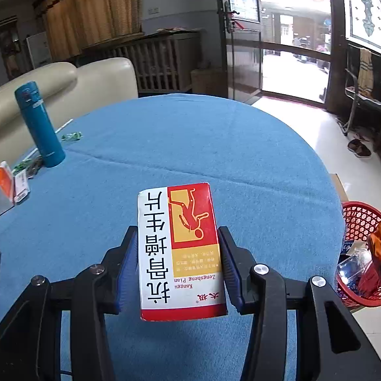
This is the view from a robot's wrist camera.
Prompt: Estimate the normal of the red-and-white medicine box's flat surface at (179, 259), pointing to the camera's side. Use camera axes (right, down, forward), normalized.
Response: x=-0.02, y=-0.52, z=-0.85

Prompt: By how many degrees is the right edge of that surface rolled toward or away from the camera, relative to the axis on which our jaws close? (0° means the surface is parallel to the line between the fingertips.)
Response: 5° toward

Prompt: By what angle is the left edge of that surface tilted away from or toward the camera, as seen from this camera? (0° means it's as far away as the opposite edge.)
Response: 4° away

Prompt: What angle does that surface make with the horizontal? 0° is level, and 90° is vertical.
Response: 14°

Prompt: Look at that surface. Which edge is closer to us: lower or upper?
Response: lower

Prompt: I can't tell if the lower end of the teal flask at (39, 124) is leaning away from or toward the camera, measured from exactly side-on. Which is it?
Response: away

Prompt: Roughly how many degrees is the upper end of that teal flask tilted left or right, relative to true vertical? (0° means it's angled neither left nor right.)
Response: 1° left

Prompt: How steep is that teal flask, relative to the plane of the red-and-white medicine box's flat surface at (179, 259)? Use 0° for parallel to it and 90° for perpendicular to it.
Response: 77°

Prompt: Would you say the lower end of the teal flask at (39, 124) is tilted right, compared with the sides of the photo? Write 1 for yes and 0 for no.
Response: 1

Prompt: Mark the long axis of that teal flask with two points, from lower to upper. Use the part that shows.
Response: (58, 164) and (23, 83)

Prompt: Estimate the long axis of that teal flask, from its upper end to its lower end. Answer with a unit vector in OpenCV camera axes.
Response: x=0.07, y=0.70, z=0.72

